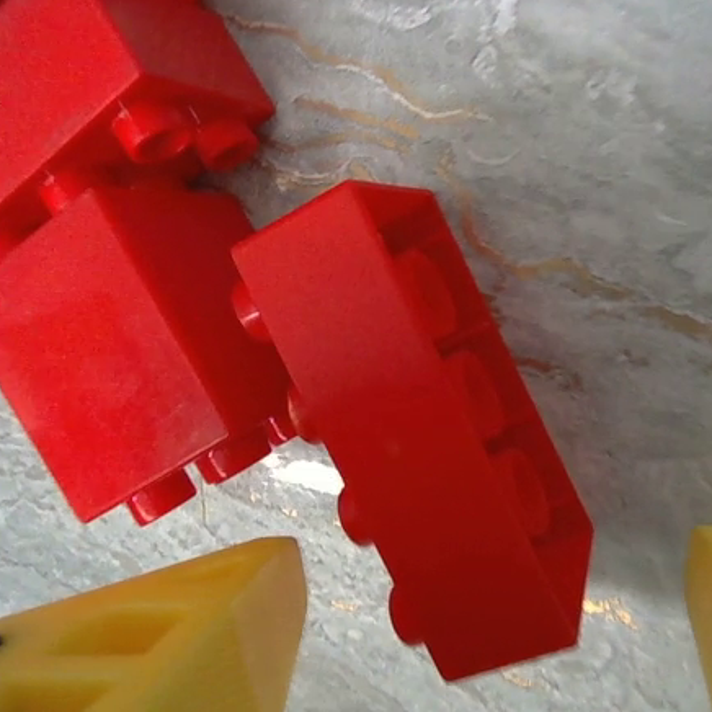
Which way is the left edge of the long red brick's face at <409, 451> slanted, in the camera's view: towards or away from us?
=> Away from us
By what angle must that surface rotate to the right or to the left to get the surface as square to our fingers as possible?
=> Turn it to the right by 11°
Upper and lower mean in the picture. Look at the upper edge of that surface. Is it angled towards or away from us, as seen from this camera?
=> Towards us
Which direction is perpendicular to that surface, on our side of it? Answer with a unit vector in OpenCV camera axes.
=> x=-0.38, y=0.18, z=-0.91
